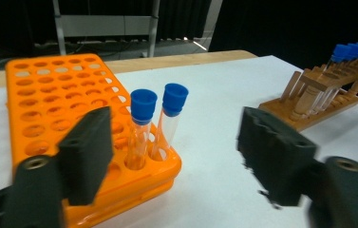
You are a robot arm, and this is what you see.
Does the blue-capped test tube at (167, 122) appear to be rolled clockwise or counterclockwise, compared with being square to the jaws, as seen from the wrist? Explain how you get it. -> Ends: lower (156, 160); upper (178, 84)
Axis, upper to lower (right, down, forward): (-0.24, 0.71, 0.67)
Fingers: (-0.10, -0.30, 0.95)
Result: CW
